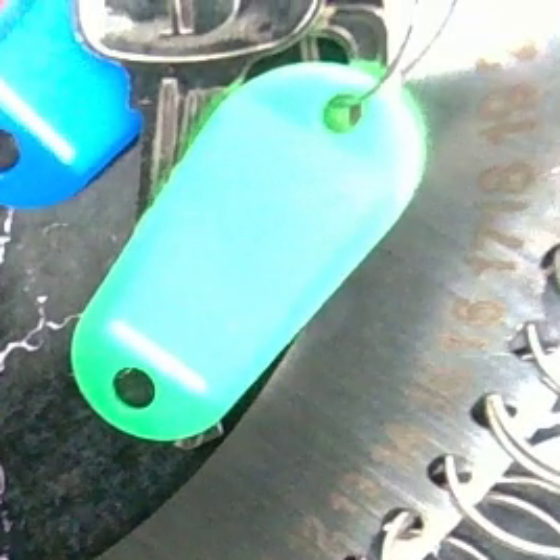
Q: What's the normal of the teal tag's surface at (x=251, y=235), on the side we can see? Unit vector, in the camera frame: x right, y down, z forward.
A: [-0.24, 0.14, -0.96]
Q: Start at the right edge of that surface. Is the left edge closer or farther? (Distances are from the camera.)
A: farther
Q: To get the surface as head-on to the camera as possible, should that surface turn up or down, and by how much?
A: turn it 6° up
